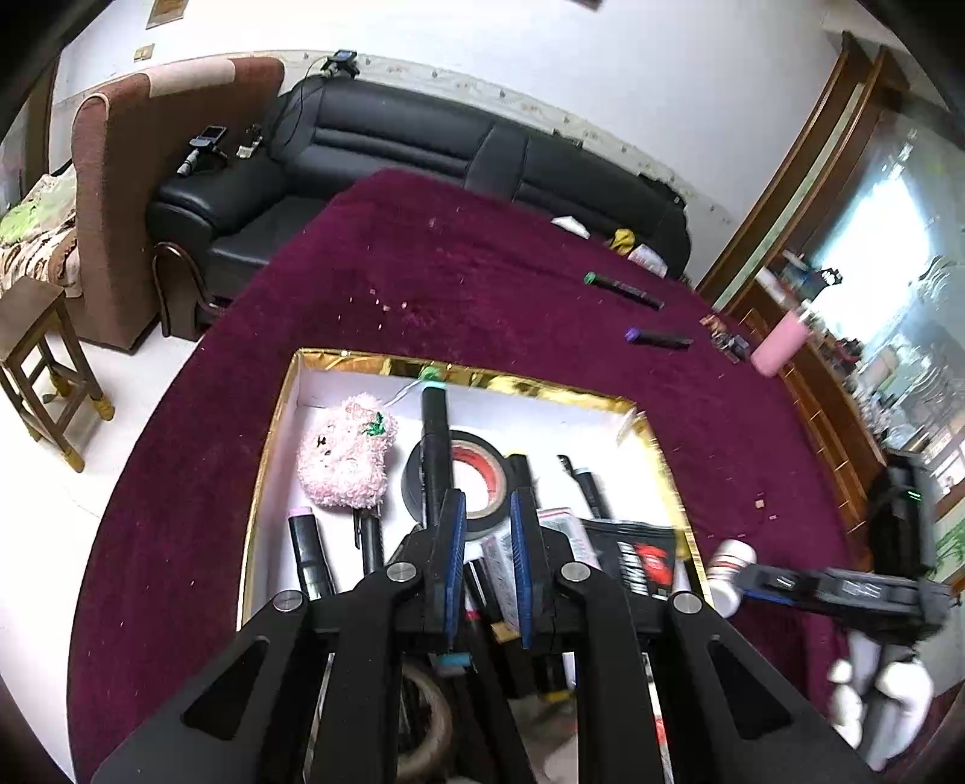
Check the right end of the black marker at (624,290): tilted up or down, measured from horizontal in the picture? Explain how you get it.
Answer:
Ends: right (663,306); left (585,275)
Result: Down.
